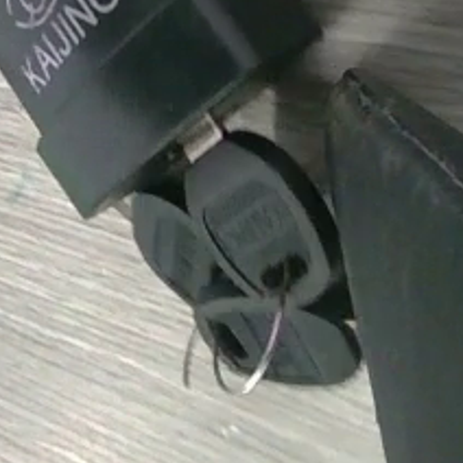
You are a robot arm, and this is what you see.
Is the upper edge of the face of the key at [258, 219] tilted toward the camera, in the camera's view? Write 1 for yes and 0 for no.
1
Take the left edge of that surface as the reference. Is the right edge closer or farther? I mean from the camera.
Closer.
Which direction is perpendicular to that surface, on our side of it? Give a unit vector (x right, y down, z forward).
(-0.60, 0.52, -0.61)
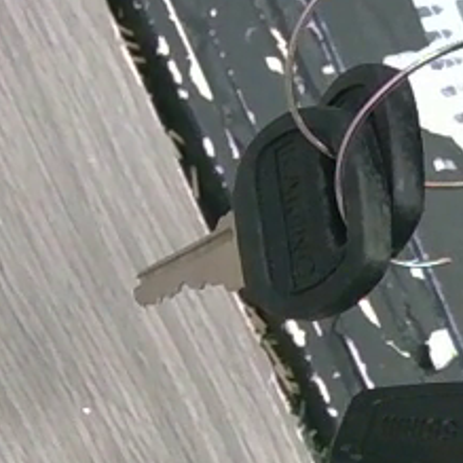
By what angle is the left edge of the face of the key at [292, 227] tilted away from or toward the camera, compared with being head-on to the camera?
Away by 34 deg.
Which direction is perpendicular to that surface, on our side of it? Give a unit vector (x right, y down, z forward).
(-0.60, 0.03, -0.80)
